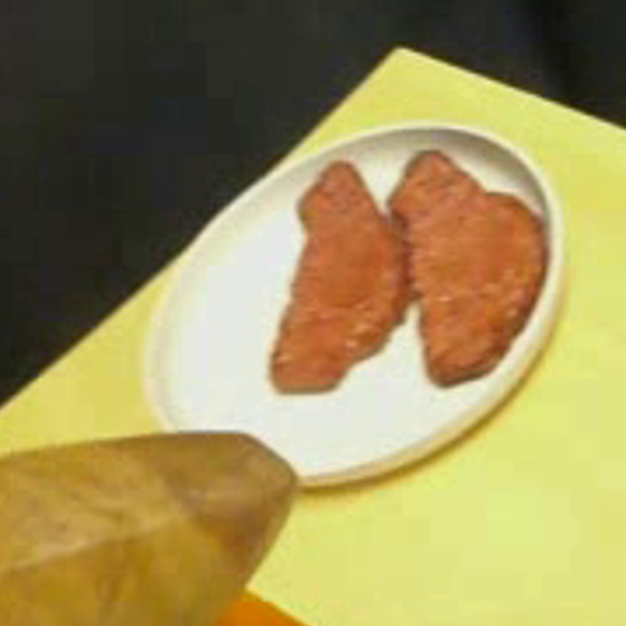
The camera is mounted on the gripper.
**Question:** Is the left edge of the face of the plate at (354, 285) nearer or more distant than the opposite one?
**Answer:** More distant

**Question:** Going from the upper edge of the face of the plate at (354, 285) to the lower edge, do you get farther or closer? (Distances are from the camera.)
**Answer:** Closer

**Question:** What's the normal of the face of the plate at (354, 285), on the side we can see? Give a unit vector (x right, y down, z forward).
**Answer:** x=-0.52, y=-0.49, z=-0.70

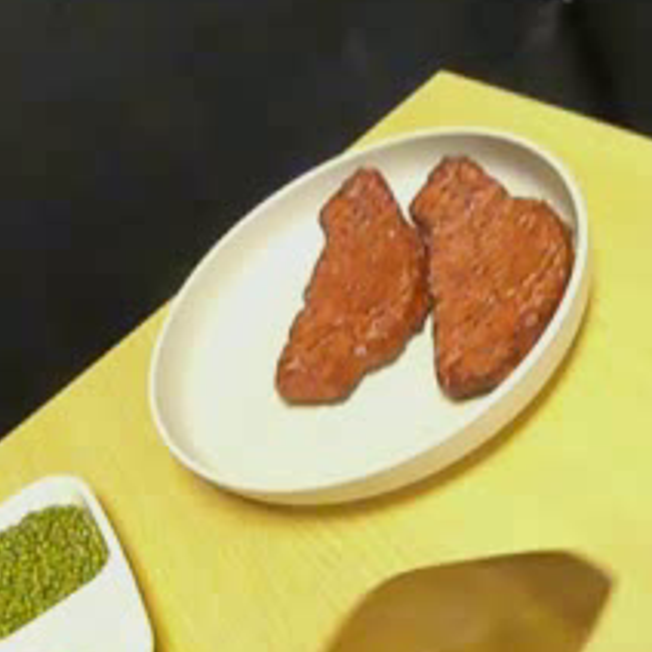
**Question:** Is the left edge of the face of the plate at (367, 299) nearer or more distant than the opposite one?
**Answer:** More distant

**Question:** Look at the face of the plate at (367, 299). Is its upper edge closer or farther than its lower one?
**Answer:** Farther

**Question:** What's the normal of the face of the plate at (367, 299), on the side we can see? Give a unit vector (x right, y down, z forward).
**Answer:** x=-0.57, y=-0.56, z=-0.60

